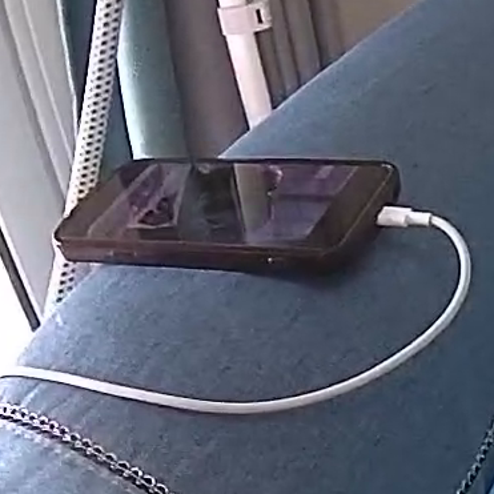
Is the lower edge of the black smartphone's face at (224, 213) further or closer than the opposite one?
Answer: closer
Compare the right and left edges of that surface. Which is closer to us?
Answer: right
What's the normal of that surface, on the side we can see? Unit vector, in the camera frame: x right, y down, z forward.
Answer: [-0.25, -0.82, -0.51]
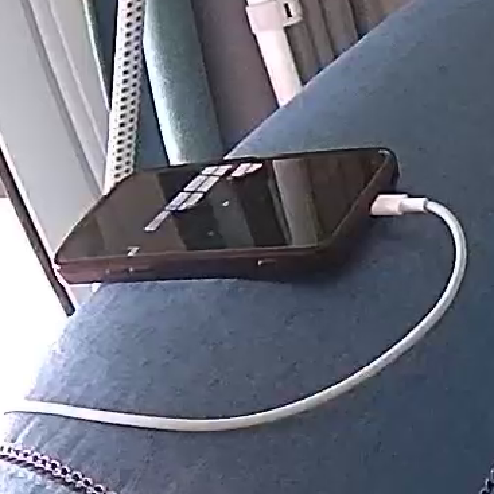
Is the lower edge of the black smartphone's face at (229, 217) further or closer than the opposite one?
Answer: closer
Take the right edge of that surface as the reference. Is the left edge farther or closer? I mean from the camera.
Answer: farther
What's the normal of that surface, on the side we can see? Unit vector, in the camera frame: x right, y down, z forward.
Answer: [-0.35, -0.80, -0.48]
